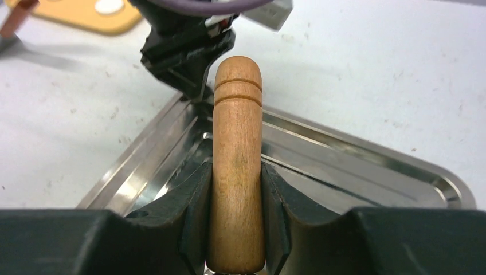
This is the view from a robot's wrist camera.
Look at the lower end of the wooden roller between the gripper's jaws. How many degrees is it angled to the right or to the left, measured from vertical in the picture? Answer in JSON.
{"direction": "none", "degrees": 0}
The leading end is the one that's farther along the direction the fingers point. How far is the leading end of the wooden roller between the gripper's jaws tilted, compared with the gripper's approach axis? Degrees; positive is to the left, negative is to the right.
0
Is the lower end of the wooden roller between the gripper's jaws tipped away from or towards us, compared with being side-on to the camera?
Towards
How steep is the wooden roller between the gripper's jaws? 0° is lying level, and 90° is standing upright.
15°
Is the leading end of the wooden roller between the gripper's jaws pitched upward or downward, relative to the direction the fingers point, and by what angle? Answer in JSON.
{"direction": "up", "degrees": 20}
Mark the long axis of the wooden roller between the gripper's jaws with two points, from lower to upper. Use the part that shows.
[236, 274] and [238, 56]
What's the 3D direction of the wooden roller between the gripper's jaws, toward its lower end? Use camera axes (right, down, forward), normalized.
x=0.00, y=0.94, z=-0.34
